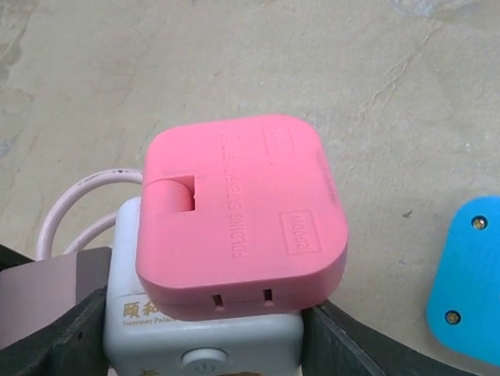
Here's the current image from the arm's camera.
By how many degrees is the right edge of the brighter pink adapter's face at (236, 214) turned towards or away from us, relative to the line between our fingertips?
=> towards by 9 degrees
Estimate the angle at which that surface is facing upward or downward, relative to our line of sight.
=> up by 40 degrees
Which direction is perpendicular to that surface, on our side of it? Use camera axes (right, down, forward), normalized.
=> x=-0.10, y=-0.68, z=-0.73
